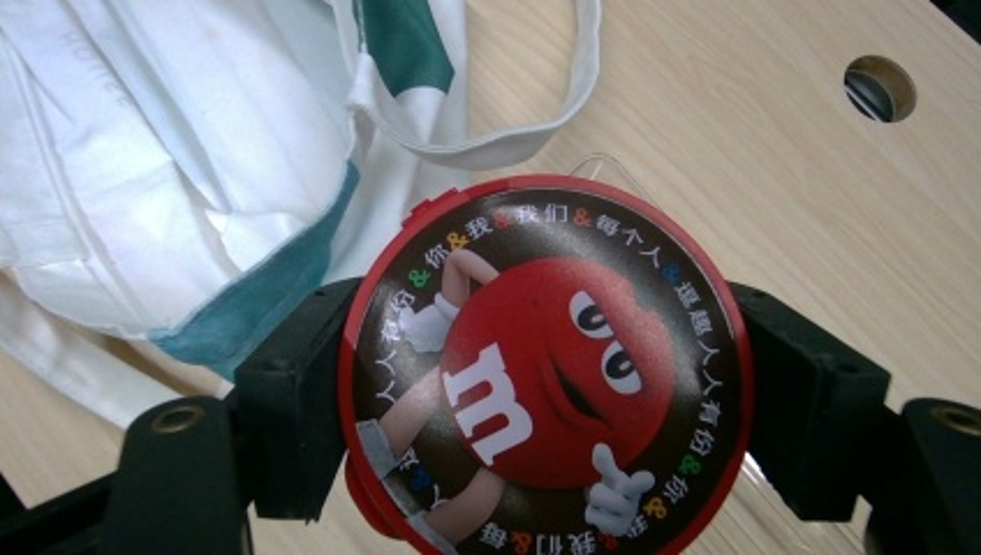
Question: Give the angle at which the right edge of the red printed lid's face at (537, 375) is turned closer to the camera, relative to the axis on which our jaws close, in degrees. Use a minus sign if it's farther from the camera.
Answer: 0

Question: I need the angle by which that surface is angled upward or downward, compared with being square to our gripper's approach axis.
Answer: upward by 23 degrees

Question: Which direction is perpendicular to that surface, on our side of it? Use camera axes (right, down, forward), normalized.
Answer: x=0.01, y=-0.08, z=-1.00

